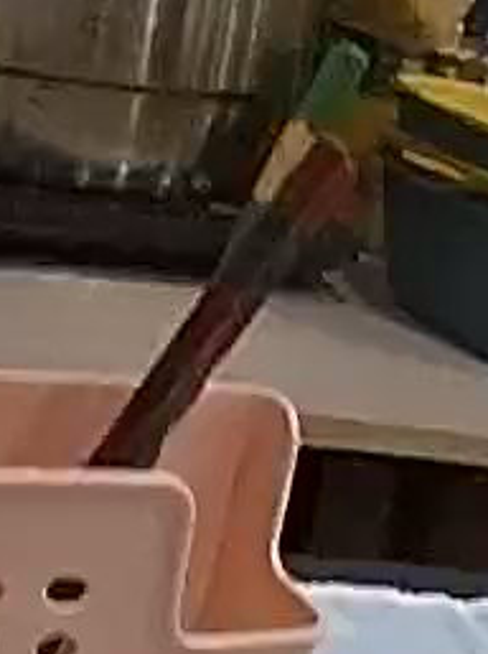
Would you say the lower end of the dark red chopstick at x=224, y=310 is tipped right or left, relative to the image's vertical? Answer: left
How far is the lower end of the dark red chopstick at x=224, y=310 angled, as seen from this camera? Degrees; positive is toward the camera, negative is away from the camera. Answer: -3
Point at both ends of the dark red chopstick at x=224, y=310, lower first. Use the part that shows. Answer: x=108, y=476 and x=340, y=147
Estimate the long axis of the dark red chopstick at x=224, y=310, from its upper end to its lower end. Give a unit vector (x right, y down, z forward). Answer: [-0.57, 0.82, 0.05]
